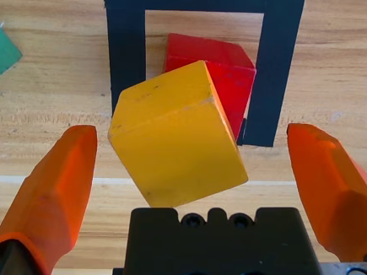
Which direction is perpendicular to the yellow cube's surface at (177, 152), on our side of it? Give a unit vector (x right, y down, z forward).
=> [0.01, 0.52, -0.85]
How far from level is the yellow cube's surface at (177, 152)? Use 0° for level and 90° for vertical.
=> 1 degree.
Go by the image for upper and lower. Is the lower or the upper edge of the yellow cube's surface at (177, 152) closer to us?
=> The upper edge.
